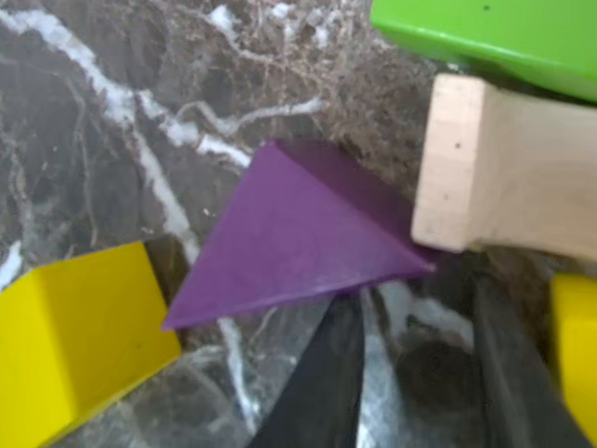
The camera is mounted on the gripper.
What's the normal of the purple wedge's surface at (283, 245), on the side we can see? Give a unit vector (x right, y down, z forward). [-0.41, 0.04, -0.91]
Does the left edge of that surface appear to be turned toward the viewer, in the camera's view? Nope.
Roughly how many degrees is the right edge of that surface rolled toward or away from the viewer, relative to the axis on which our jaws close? 10° toward.
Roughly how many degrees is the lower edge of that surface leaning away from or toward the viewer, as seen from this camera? 5° away.
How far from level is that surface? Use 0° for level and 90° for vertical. 6°.
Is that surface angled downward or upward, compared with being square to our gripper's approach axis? Up.
